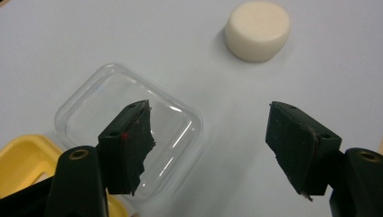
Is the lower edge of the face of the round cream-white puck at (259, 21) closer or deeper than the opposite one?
Closer
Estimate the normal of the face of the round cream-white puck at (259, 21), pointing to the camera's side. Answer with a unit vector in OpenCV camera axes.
(-0.06, -0.38, -0.92)
